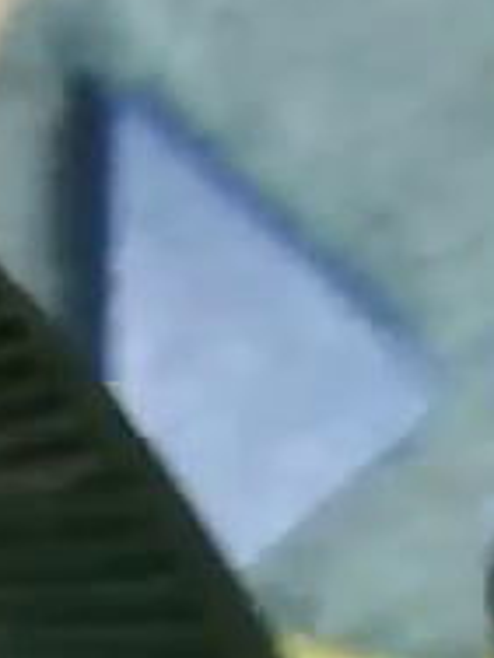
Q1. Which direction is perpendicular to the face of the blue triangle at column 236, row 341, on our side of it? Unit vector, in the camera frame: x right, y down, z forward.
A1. x=0.34, y=0.47, z=-0.82

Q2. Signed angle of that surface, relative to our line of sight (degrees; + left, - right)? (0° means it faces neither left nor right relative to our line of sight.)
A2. -22

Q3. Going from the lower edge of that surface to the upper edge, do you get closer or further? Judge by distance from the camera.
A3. Closer

